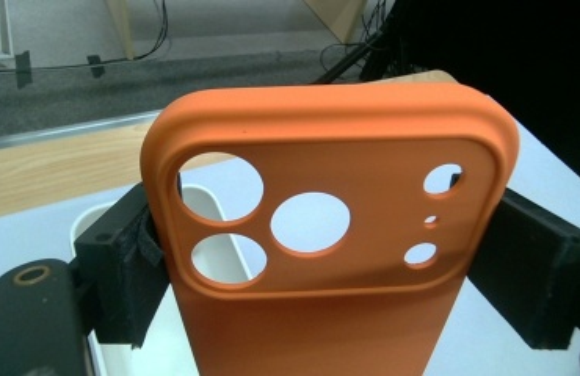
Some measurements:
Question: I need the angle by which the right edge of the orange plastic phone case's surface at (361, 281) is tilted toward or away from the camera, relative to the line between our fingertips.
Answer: 3° away from the camera

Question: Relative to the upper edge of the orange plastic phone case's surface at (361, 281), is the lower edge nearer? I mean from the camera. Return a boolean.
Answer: false

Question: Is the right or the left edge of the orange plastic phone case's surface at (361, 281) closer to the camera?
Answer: the left edge

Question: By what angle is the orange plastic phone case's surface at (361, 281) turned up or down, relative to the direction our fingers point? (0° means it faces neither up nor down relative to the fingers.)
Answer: 12° down

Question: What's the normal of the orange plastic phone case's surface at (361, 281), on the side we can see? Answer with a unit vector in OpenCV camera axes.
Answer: x=0.07, y=0.49, z=-0.87

